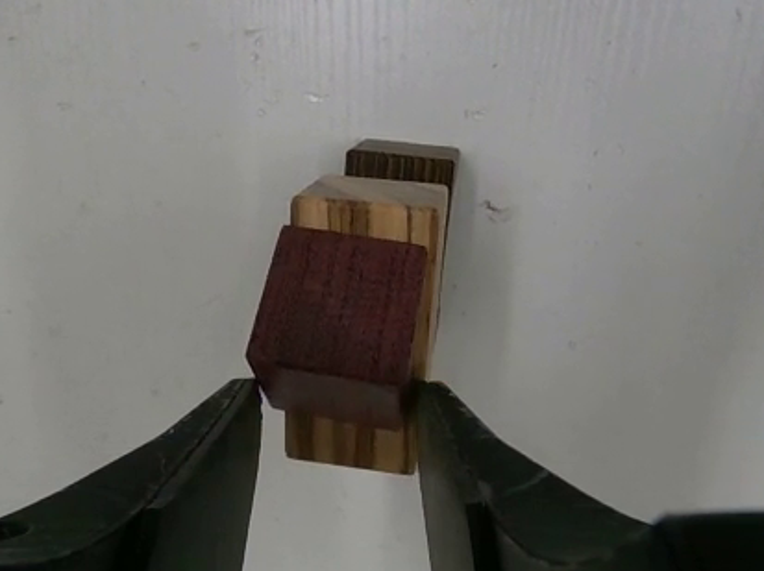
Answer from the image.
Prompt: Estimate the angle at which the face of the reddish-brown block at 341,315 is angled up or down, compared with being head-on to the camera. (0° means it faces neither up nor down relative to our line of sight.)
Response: Up by 20°.

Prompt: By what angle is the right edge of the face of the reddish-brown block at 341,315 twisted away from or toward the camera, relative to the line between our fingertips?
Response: Toward the camera by 4°.

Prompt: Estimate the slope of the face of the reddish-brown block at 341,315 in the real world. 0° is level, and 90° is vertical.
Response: 39°.

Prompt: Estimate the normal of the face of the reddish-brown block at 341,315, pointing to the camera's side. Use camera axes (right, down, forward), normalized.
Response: (-0.05, -0.37, -0.93)

